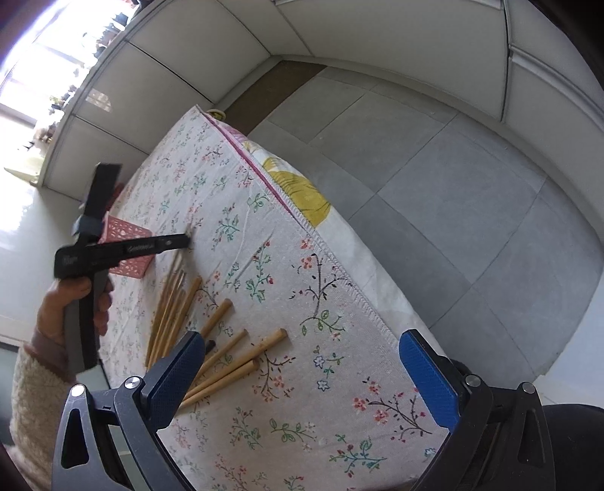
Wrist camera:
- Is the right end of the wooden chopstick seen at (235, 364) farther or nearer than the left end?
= nearer
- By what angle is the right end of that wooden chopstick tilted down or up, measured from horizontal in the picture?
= up by 33 deg
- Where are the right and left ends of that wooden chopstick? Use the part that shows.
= (286, 330) and (184, 396)
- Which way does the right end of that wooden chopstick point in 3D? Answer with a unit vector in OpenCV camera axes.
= x=0.74, y=-0.64, z=-0.22
